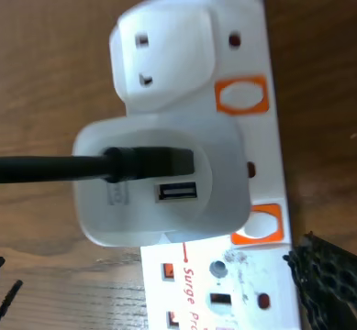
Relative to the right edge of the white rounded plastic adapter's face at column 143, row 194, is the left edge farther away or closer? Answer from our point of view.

farther away

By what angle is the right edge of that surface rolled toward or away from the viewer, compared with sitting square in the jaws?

toward by 22°

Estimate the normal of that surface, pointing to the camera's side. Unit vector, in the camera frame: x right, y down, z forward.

x=-0.24, y=0.05, z=-0.97

